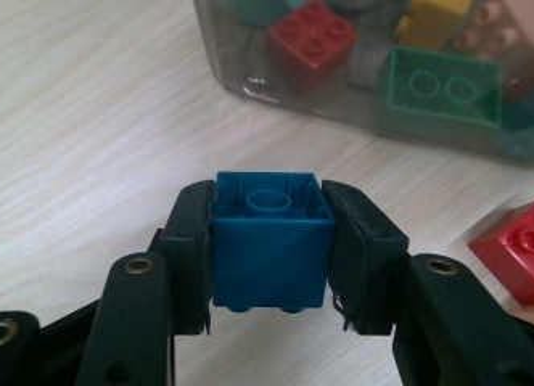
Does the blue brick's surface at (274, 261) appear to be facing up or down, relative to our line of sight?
Down.

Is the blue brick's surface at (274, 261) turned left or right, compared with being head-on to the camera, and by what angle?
Right by 4 deg.

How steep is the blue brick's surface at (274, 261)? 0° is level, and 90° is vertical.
35 deg.

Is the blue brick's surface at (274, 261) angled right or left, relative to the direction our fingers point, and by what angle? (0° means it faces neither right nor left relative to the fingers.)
Left by 2 deg.

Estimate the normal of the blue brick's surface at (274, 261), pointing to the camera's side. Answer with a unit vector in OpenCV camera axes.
(0.05, 0.27, -0.96)

